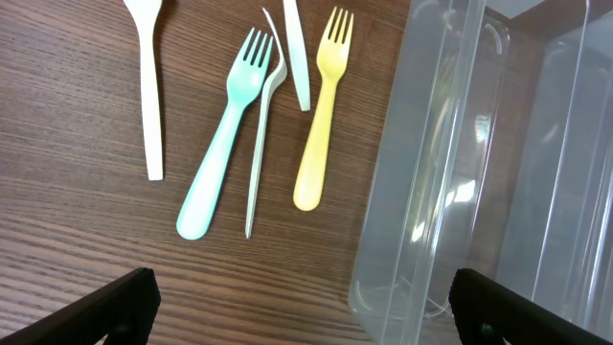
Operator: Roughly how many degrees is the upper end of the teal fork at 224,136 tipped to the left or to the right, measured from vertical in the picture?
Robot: Right by 20 degrees
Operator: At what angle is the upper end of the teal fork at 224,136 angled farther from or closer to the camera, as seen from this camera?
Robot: Farther by 7 degrees
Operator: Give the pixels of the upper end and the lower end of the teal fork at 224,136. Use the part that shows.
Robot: 262,32 and 188,239
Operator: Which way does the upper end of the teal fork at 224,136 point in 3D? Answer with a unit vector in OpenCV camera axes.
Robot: (0.31, -0.95, 0.08)
